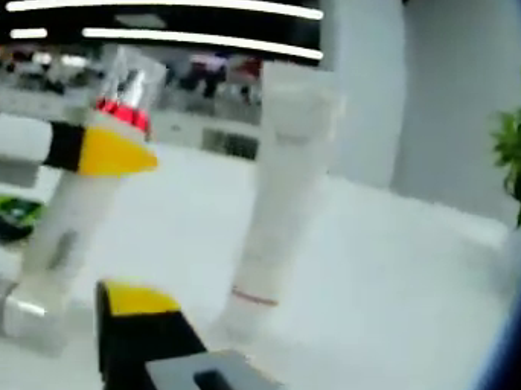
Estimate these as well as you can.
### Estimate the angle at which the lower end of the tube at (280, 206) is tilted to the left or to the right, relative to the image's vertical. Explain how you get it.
Ends: lower (237, 343); upper (294, 63)
Result: left by 12°

